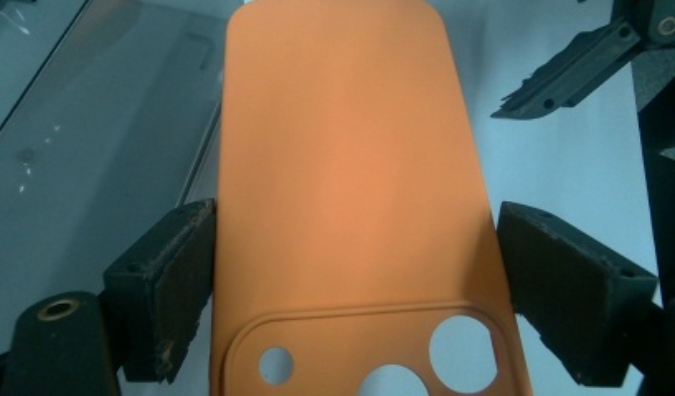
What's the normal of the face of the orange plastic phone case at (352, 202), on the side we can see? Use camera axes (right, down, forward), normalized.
x=0.06, y=-0.36, z=-0.93
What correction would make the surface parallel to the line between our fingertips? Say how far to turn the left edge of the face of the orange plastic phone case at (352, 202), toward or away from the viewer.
turn it 2 deg away from the viewer
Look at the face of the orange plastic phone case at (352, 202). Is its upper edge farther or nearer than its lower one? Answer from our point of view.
farther
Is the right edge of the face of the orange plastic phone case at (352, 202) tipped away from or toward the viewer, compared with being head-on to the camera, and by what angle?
6 deg away from the viewer
